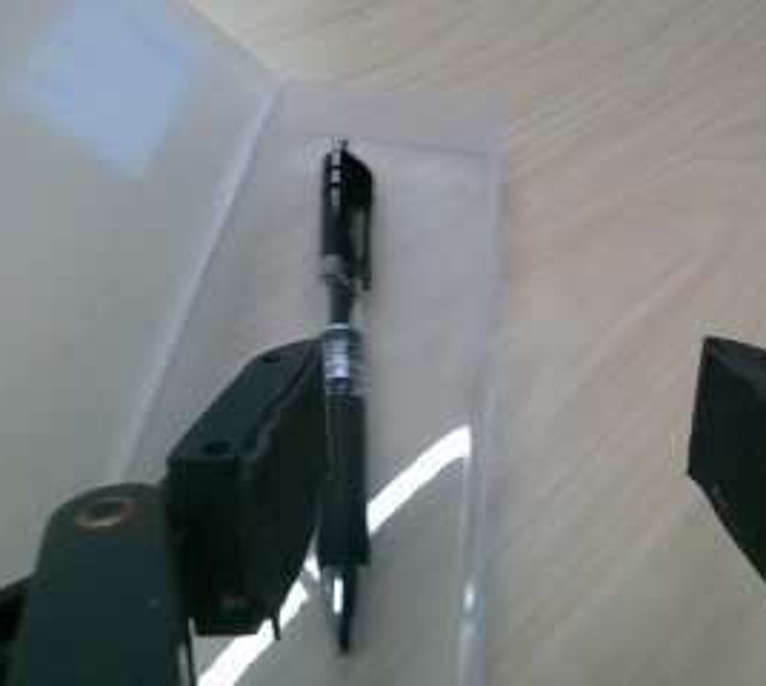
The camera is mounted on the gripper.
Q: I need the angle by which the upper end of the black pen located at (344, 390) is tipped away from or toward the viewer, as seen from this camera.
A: 34 degrees away from the viewer
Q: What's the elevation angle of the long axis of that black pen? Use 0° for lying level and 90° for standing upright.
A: 0 degrees
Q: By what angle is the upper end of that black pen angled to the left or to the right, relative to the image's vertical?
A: 0 degrees
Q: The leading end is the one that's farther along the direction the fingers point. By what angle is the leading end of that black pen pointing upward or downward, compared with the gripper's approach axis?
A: 39 degrees upward
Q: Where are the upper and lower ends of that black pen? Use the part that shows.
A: (346, 141) and (342, 653)
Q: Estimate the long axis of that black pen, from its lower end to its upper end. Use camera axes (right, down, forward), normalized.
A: (-0.03, -0.83, 0.55)
